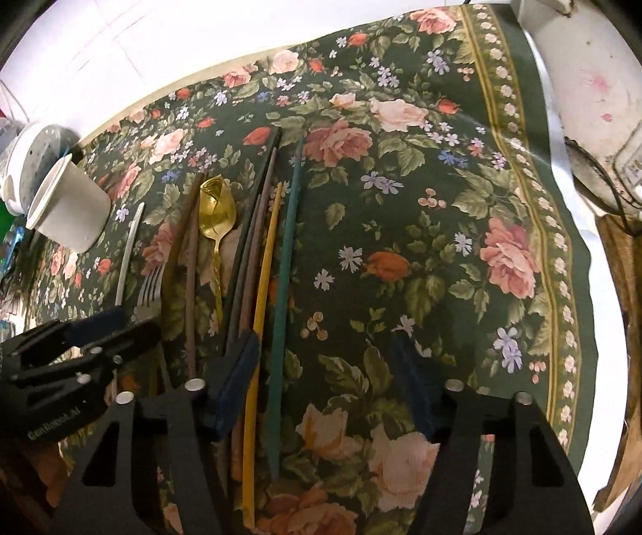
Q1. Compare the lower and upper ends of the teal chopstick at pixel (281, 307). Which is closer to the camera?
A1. the lower end

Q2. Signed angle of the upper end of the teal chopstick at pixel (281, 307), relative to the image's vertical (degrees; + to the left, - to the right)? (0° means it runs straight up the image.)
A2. -5

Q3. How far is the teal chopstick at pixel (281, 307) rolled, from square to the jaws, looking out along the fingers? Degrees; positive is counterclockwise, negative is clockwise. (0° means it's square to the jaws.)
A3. -3

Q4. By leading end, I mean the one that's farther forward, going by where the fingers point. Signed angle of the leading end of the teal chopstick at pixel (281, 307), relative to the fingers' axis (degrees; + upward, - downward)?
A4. 55

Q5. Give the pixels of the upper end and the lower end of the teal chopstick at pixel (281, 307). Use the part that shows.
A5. (302, 136) and (272, 477)

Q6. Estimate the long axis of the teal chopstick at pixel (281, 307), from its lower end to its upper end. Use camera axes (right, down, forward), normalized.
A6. (0.05, -0.93, 0.36)

